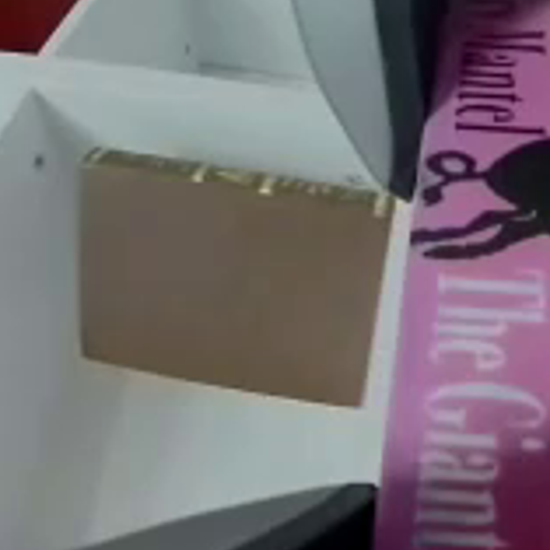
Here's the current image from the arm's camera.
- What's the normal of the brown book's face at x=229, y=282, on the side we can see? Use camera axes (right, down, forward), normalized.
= (-0.22, 0.32, -0.92)
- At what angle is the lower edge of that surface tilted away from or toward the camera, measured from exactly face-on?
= 20° away from the camera
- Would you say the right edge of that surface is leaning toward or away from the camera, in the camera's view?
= toward the camera
